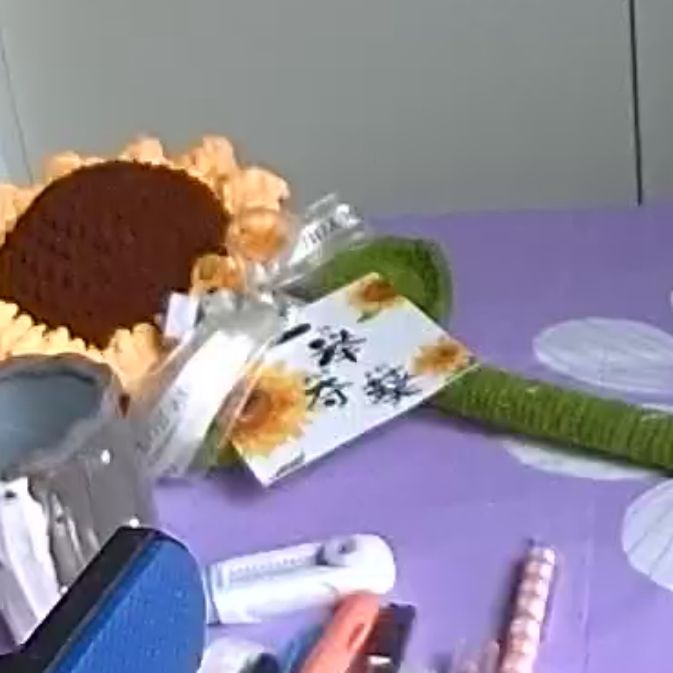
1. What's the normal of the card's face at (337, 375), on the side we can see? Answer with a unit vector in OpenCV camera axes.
x=-0.18, y=-0.75, z=-0.63
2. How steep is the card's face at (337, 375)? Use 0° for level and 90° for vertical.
10°.
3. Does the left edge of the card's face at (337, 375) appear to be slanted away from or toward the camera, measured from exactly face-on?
Away from the camera.
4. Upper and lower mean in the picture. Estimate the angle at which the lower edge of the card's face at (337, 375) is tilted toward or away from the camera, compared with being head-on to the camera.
48° toward the camera.
